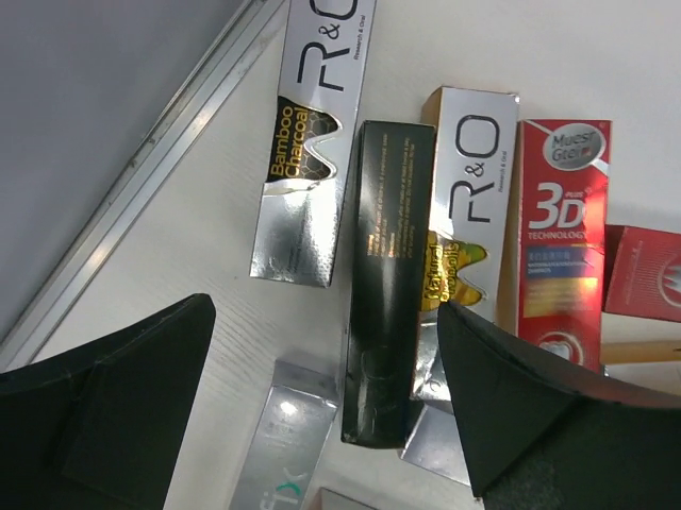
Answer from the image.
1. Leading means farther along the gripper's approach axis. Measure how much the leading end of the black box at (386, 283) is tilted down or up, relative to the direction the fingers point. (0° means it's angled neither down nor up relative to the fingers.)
43 degrees up.
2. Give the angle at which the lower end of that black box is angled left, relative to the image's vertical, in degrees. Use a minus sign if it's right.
6
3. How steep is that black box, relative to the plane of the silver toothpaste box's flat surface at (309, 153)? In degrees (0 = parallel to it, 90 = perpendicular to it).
3 degrees.
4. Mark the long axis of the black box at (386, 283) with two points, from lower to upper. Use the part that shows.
(370, 447) and (402, 123)
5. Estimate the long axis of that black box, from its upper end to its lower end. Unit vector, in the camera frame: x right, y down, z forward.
x=-0.09, y=0.99, z=0.06
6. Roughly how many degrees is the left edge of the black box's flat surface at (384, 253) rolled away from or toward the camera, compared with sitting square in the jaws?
7 degrees toward.
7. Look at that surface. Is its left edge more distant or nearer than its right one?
Nearer.
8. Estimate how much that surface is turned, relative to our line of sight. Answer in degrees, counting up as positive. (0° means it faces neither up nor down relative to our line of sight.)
-4
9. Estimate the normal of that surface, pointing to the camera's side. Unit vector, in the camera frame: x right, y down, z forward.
x=0.11, y=0.08, z=-0.99
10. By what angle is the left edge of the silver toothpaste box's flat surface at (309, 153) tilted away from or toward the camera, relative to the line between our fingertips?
4 degrees toward.
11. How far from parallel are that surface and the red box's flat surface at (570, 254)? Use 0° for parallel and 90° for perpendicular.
3 degrees.
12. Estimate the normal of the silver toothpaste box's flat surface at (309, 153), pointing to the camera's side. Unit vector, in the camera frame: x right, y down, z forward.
x=0.06, y=0.11, z=-0.99
